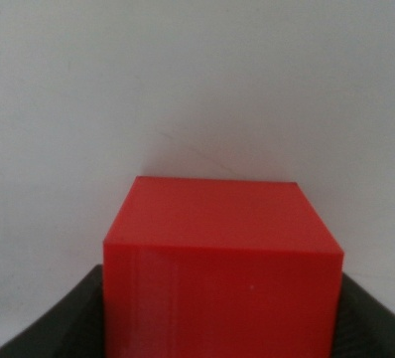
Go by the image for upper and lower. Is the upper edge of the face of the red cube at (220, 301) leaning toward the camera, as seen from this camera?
yes
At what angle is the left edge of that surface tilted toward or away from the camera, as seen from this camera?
3° toward
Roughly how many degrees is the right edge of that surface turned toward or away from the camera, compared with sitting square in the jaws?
1° toward
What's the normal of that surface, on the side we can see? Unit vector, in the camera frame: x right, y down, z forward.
(0.00, 0.28, -0.96)
